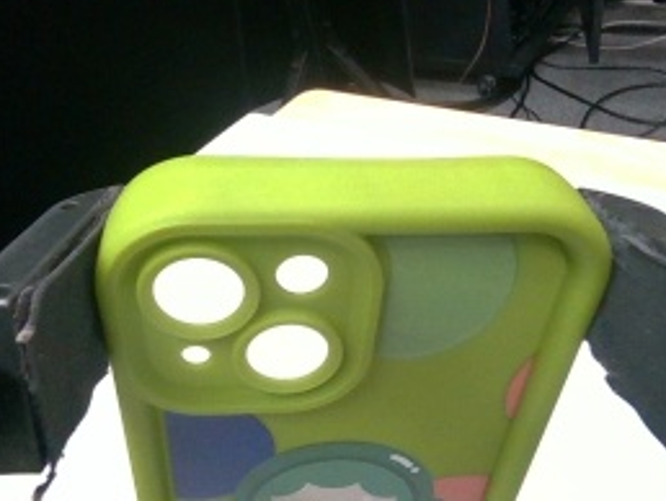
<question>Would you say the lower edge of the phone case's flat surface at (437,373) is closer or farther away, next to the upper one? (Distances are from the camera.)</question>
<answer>farther away</answer>
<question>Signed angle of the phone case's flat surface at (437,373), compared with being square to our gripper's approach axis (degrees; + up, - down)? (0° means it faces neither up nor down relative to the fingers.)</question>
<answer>-8</answer>
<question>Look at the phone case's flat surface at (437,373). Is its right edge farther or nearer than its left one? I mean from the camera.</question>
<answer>farther</answer>
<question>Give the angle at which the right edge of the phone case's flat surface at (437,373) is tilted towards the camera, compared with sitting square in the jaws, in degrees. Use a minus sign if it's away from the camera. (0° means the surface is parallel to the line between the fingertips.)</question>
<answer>-3</answer>
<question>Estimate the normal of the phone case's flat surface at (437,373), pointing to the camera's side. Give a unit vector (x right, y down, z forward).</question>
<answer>x=0.13, y=0.53, z=-0.84</answer>
